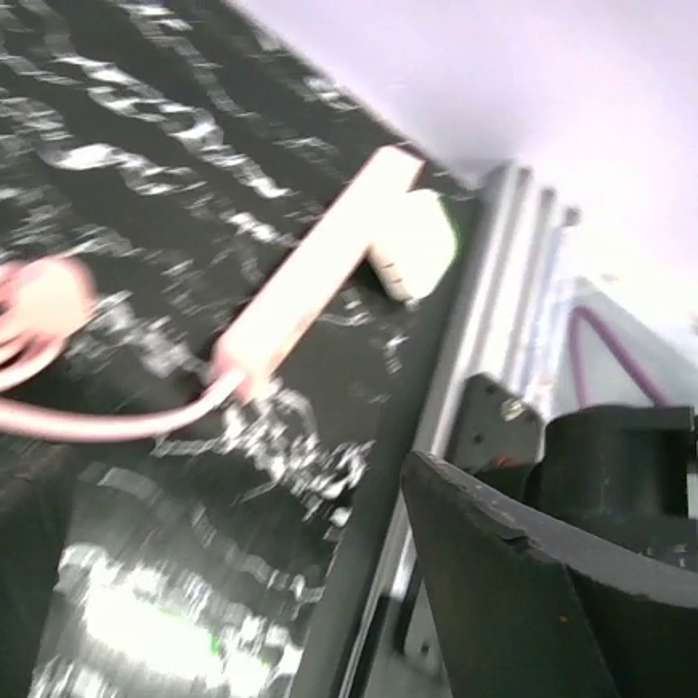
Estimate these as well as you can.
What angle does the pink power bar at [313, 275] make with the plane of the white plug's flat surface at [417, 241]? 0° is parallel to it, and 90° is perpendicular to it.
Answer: 4°
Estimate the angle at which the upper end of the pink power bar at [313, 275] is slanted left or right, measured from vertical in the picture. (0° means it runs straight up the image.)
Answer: right by 35°
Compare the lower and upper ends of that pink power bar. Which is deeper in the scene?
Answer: upper
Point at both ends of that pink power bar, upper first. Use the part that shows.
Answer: [403, 148] and [230, 392]
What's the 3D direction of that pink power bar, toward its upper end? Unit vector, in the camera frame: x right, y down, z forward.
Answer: [0.41, -0.69, 0.60]
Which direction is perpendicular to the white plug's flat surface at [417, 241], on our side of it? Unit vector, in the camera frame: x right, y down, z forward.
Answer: [0.71, -0.09, -0.70]
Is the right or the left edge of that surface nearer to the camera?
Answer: left
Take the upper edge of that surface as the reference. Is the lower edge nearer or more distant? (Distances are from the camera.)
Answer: nearer
